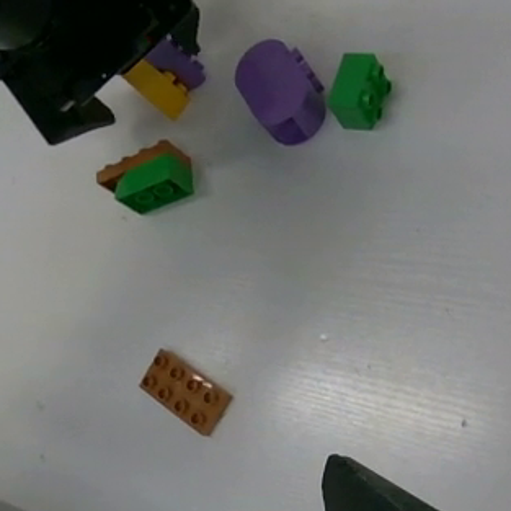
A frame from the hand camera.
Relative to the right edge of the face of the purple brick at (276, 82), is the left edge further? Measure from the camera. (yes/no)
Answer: Yes.
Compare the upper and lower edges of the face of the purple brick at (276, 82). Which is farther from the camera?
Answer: Upper.
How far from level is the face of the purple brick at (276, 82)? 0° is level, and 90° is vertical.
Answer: 2°.
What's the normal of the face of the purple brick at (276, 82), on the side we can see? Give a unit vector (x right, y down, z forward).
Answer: x=-0.43, y=-0.29, z=-0.85
